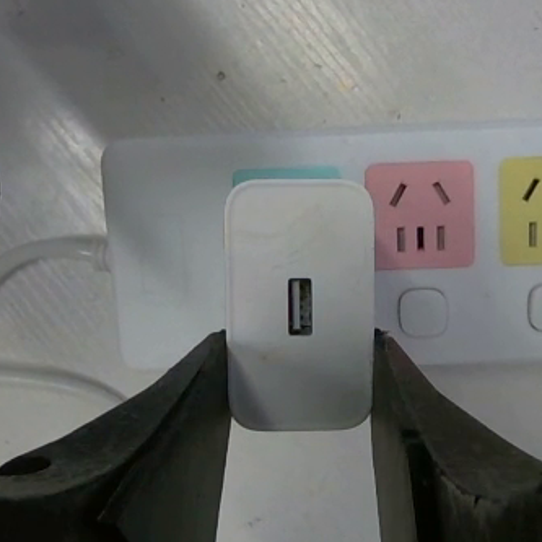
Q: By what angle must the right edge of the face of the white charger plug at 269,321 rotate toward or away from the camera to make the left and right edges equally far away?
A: turn it away from the camera by 4 deg
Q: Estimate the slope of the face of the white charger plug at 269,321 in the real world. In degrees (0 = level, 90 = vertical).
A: 4 deg
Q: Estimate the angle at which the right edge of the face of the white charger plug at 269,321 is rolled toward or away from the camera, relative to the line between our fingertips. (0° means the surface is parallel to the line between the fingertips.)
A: away by 2 deg
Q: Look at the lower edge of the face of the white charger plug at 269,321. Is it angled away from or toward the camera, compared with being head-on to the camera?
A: away
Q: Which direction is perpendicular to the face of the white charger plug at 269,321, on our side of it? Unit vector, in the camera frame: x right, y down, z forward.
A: x=-0.06, y=0.13, z=-0.99
